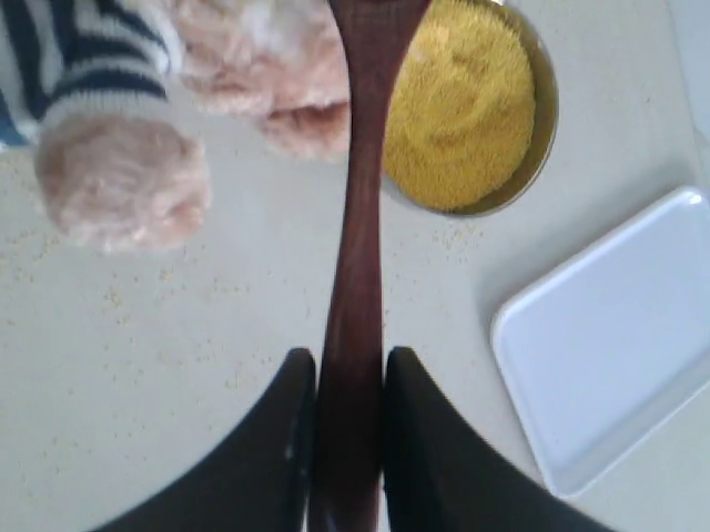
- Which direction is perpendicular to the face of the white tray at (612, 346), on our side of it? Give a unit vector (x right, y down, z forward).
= [0.41, 0.13, -0.90]
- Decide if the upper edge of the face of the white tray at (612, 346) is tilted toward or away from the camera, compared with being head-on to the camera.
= Toward.
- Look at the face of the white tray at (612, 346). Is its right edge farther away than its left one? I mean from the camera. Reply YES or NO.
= YES
